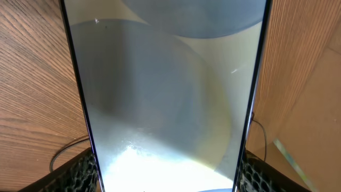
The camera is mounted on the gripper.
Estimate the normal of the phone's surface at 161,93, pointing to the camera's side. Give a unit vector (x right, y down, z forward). (0.00, 0.37, -0.93)
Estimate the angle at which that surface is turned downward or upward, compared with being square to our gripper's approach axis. 4 deg up.
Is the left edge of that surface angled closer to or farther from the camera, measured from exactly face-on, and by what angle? 3 deg farther.
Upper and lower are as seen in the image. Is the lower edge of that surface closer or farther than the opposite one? Farther.
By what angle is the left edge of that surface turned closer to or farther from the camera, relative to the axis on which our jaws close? 0 deg.
